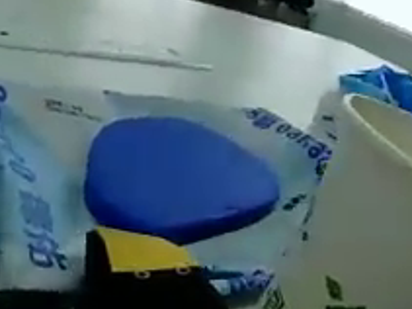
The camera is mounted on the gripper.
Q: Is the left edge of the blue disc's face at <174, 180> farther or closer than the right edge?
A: closer
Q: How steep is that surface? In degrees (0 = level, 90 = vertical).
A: 6 degrees
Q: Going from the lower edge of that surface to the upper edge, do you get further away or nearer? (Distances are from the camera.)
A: further away
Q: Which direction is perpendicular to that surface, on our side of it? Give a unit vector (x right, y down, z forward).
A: [0.41, -0.77, -0.49]
